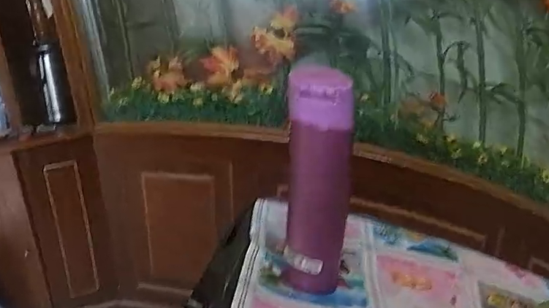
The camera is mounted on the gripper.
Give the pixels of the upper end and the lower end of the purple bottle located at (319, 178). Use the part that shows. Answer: (319, 63) and (307, 293)
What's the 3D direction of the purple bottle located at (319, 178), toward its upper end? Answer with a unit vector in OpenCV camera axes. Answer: x=0.06, y=-0.97, z=-0.25
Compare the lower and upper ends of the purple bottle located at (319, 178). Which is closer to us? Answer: the upper end
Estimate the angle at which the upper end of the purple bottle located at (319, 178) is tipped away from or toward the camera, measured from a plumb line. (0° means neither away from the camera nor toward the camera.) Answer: toward the camera by 2 degrees
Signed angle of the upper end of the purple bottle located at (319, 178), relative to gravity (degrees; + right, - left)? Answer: 0
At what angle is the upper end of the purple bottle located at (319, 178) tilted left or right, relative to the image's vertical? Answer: right by 3 degrees
